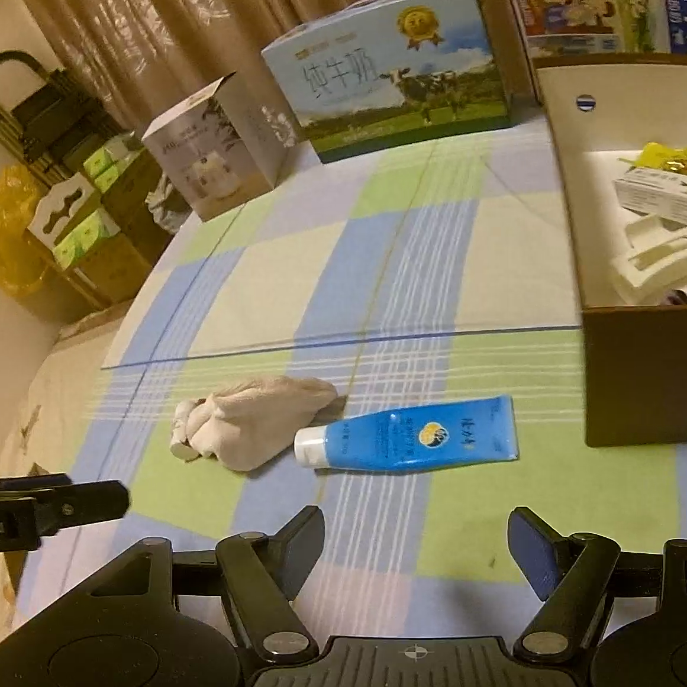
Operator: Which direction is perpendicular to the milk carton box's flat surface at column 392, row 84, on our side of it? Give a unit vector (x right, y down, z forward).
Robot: [-0.26, 0.80, -0.55]
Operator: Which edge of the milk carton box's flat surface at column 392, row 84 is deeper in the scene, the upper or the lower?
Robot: The lower edge.
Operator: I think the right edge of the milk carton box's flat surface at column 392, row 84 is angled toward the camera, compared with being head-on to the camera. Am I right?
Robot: Yes.
